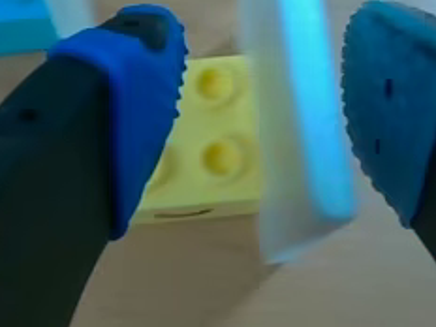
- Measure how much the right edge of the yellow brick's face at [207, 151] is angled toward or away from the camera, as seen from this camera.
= Away from the camera by 2°.
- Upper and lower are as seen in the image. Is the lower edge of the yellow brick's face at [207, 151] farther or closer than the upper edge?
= Closer.
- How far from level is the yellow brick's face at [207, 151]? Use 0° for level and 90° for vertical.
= 1°.
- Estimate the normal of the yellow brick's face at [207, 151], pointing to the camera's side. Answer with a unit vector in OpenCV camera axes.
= (0.04, -0.18, -0.98)
